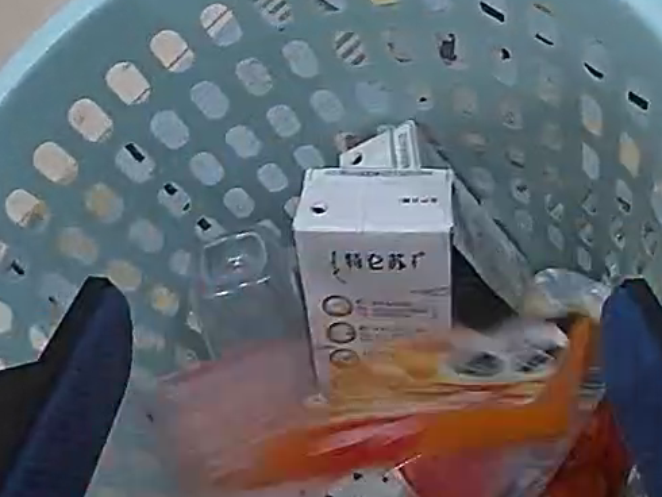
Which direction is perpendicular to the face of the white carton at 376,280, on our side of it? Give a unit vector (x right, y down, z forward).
[-0.14, 0.66, -0.74]
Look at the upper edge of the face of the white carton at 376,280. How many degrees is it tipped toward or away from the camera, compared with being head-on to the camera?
toward by 44°
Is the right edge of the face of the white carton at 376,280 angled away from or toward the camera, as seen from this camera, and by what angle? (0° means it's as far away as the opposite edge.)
toward by 8°
